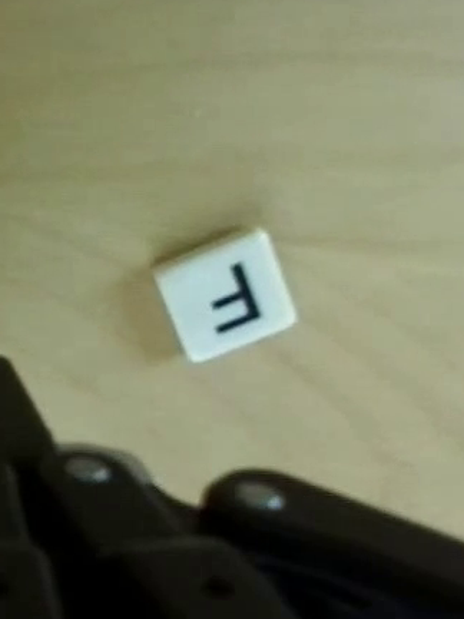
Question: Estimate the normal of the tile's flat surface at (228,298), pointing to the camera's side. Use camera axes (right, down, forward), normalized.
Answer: x=0.24, y=0.36, z=-0.90

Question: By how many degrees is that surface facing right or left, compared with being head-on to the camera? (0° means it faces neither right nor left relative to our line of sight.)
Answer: Right by 15 deg.

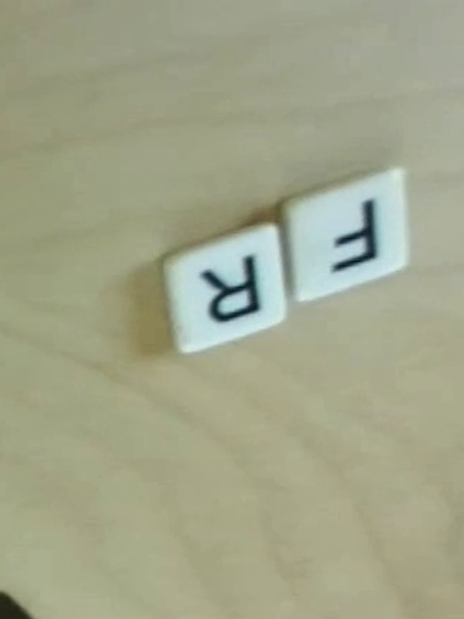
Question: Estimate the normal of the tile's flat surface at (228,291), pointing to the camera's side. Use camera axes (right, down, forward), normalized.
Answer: x=0.46, y=0.26, z=-0.85

